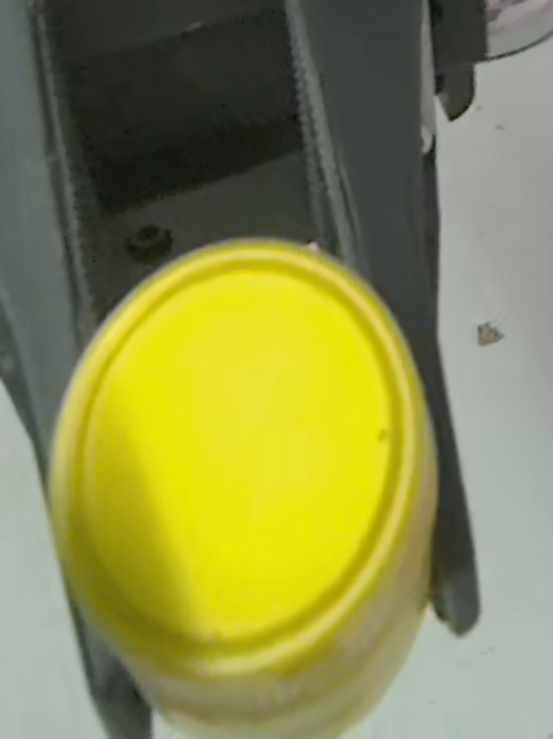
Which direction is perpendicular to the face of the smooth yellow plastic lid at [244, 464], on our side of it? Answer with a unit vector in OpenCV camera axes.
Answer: (-0.01, -0.21, -0.98)
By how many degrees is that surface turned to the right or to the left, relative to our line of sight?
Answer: Left by 2°.
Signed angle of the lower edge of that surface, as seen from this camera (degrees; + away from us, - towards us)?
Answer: -9
